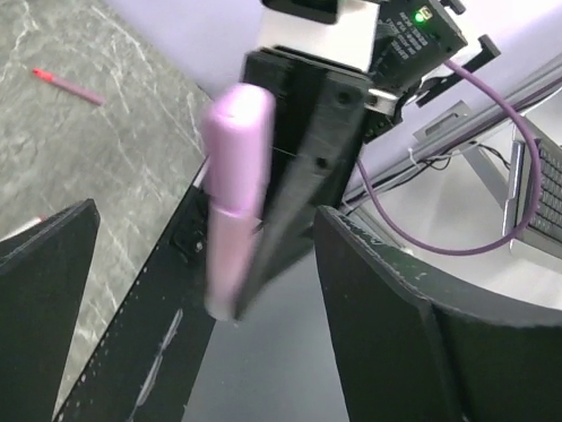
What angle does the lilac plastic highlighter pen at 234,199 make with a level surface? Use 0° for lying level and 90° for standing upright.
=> 54°
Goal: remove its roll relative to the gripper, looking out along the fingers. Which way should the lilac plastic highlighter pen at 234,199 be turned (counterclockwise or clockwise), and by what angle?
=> turn it CCW by 3°
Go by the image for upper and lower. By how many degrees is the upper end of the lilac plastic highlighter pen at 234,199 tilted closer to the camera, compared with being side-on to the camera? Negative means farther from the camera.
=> 47
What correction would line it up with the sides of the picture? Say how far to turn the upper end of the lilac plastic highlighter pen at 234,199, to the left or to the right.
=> turn it left by 5°
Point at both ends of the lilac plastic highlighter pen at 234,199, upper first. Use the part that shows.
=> 245,84 and 223,320
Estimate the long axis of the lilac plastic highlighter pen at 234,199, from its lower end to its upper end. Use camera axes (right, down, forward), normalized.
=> [0.13, -0.71, -0.69]
